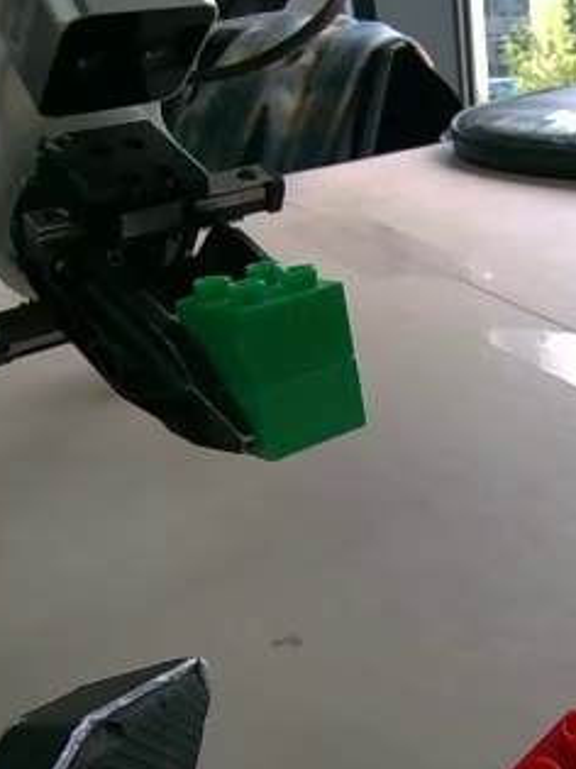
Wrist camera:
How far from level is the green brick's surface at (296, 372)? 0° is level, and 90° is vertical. 86 degrees.
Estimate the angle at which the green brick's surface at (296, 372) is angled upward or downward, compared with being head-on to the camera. 13 degrees down.
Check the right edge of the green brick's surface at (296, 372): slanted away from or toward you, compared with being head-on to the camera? Away.
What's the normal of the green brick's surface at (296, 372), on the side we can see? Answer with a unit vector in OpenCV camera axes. [0.38, 0.22, -0.90]
